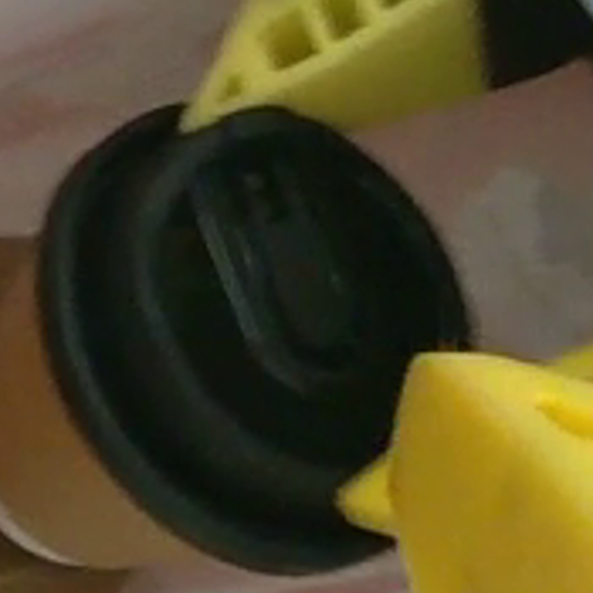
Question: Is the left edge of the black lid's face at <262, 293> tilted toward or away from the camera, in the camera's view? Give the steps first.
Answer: Normal (right, down, forward): [0.52, -0.27, -0.81]
Result: toward

